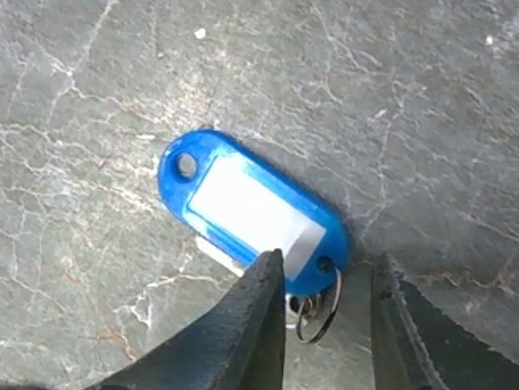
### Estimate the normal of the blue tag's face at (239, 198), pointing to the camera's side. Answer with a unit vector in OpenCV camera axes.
x=-0.34, y=0.06, z=-0.94

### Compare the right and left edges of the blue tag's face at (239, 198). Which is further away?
left

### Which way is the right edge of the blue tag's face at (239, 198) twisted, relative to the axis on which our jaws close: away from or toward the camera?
toward

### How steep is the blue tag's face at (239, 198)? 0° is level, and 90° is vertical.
6°

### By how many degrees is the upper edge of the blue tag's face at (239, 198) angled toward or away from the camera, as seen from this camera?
4° toward

